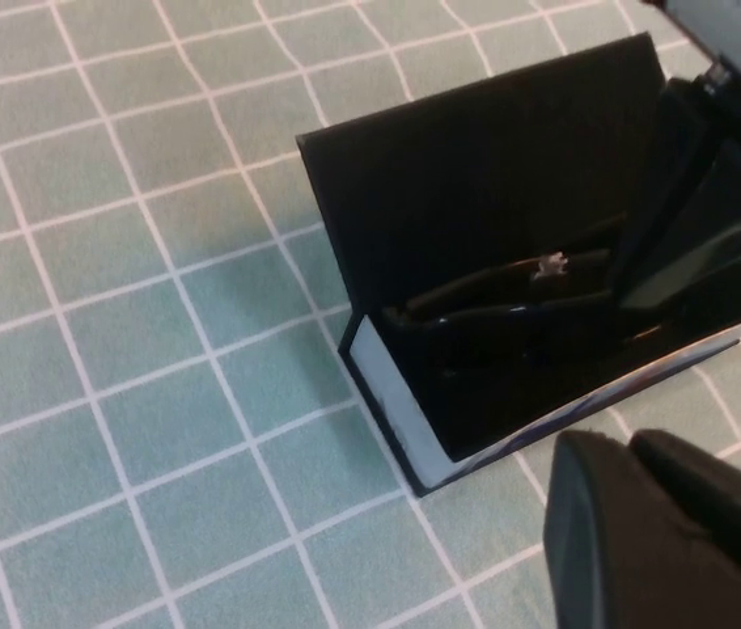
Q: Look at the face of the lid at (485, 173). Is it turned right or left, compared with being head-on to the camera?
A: right
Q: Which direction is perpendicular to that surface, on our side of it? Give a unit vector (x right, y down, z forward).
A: x=0.37, y=-0.01, z=-0.93
